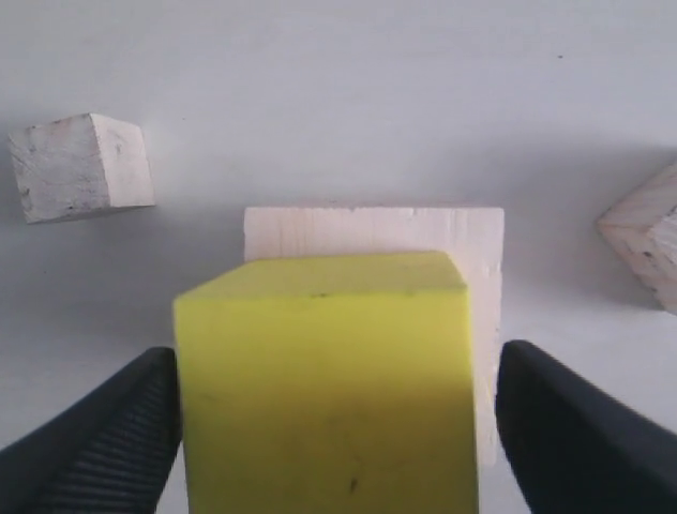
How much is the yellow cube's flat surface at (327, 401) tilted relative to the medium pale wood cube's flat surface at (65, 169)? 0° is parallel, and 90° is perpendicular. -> 6°
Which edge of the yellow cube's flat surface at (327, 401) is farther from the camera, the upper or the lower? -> Lower
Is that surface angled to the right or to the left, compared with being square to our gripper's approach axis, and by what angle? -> 4° left
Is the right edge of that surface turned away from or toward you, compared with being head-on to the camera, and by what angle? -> 4° toward
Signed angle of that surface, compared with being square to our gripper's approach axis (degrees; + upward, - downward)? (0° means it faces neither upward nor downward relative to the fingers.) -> 17
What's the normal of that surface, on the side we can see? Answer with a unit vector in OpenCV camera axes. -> [-0.04, 0.10, -0.99]
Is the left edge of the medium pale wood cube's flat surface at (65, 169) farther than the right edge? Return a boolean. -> True
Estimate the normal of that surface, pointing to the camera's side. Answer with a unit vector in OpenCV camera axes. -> [-0.13, 0.13, -0.98]
